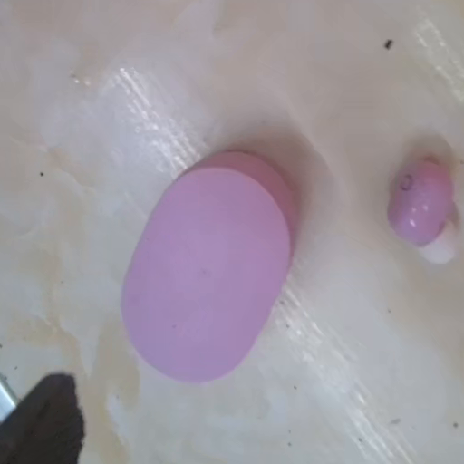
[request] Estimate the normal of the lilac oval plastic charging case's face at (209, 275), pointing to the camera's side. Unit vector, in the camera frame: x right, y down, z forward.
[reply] [-0.20, 0.32, -0.93]
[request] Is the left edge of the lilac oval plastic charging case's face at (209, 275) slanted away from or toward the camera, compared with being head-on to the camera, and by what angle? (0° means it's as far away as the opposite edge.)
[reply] away by 14°
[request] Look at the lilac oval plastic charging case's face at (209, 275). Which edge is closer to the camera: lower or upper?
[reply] upper
